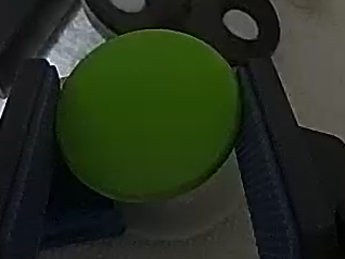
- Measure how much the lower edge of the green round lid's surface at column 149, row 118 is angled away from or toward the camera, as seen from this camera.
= 18° toward
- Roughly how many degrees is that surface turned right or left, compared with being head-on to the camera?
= 7° left
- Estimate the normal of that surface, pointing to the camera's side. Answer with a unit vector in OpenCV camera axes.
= (-0.08, -0.30, -0.95)
